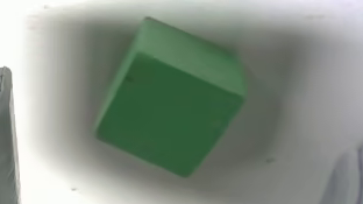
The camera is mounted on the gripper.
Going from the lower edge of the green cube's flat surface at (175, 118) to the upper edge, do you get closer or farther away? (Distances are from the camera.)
closer

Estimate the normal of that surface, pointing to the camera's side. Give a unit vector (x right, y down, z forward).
x=-0.01, y=0.47, z=-0.88

